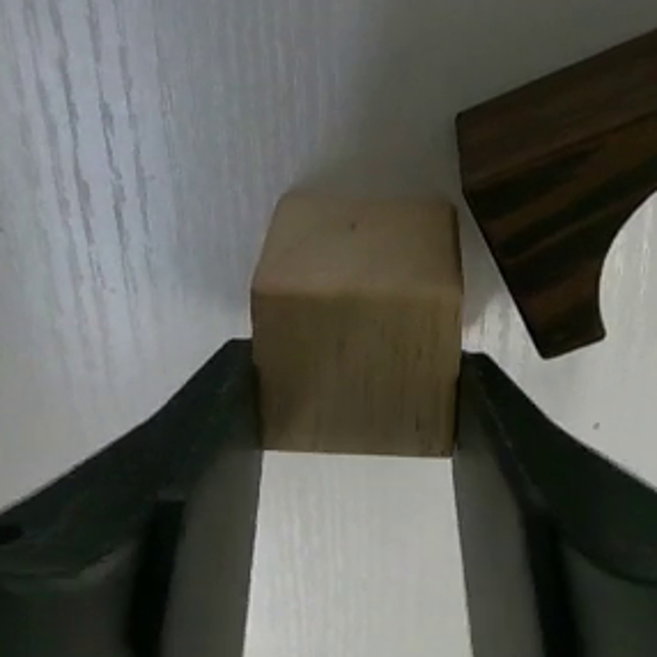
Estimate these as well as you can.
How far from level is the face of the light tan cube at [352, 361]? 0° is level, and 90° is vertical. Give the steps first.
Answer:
Normal (right, down, forward): x=-0.08, y=0.50, z=-0.86
Up: x=-0.08, y=0.55, z=-0.83
Result: 3°
